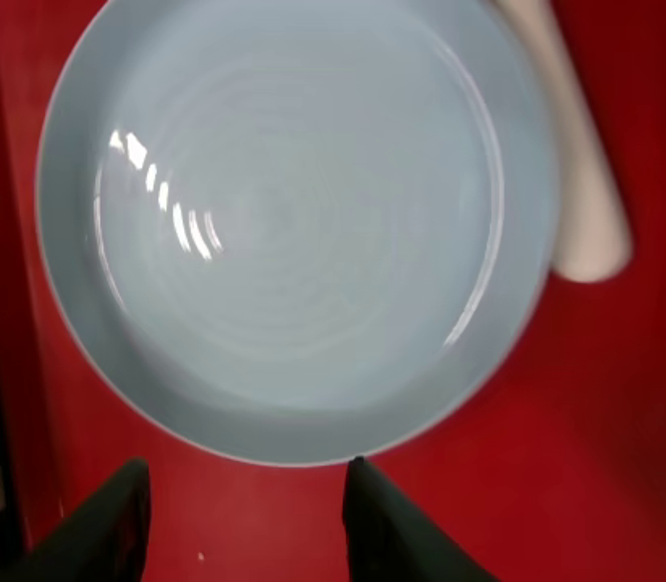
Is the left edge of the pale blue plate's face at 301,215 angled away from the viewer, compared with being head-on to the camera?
yep
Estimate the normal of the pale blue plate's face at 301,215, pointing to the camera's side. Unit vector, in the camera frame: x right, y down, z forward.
(-0.22, 0.20, -0.95)
